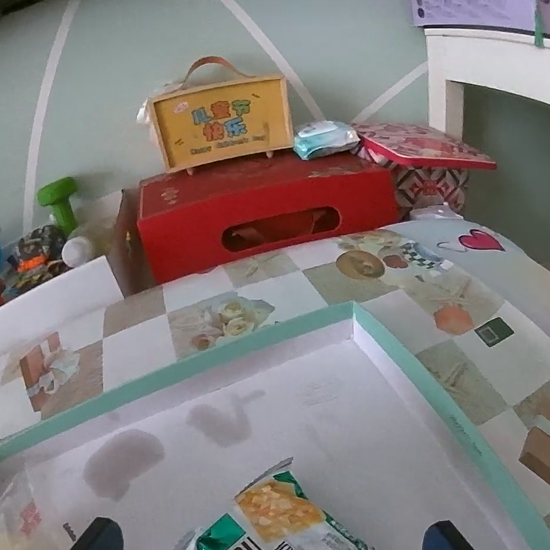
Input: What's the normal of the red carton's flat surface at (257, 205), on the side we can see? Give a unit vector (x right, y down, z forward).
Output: [0.25, 0.11, -0.96]
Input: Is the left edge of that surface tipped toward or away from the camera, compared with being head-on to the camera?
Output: Toward.
